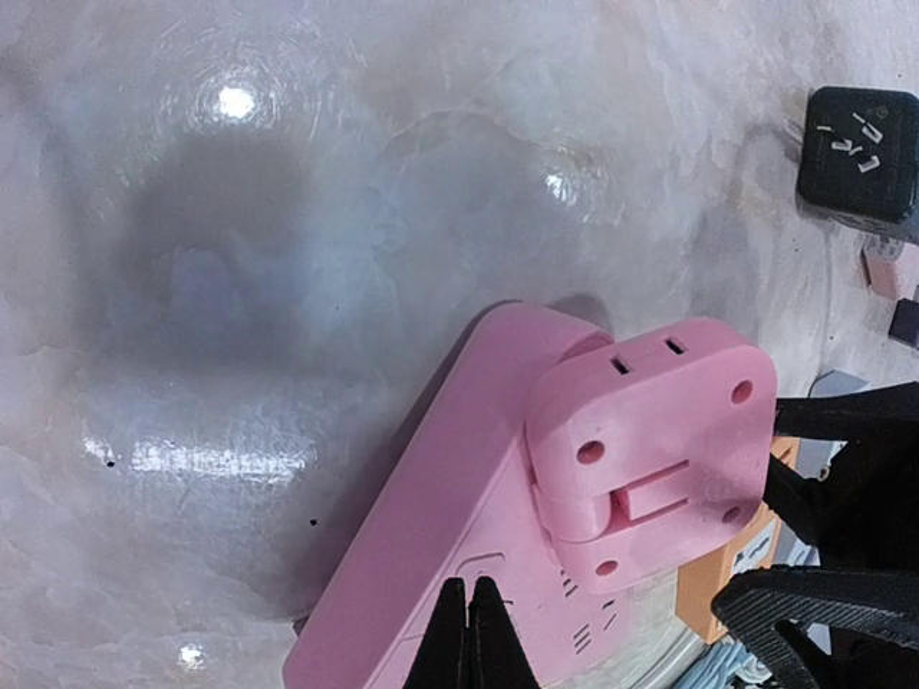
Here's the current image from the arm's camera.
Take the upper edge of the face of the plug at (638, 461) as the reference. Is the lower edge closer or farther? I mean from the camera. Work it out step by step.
Normal (right, down, forward): [0.13, 0.38, -0.91]
Result: Farther.
